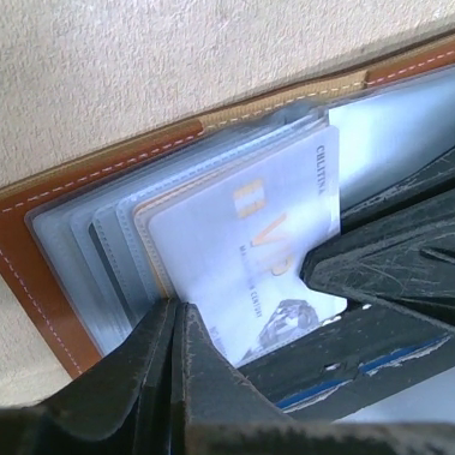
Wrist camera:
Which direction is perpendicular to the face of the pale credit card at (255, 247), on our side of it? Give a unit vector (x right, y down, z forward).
[0.44, 0.60, -0.67]
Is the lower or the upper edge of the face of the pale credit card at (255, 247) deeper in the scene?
the lower edge
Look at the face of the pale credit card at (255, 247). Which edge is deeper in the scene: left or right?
the right edge
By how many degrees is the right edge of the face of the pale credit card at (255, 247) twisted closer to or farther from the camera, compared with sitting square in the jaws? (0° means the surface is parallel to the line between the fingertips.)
24 degrees farther from the camera
